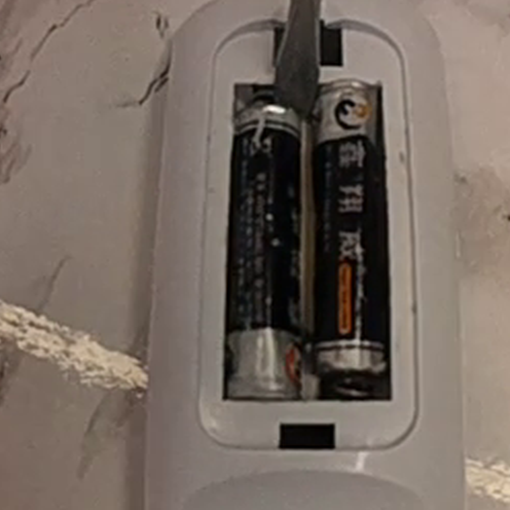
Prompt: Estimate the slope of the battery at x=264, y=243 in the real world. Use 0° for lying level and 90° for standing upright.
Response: 1°

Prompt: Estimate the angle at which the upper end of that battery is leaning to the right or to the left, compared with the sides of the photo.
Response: right by 1°

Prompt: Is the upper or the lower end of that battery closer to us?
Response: lower

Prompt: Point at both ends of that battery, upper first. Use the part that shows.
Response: x=268, y=87 and x=261, y=400

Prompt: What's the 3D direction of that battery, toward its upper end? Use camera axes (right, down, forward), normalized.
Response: (0.03, -0.96, 0.29)

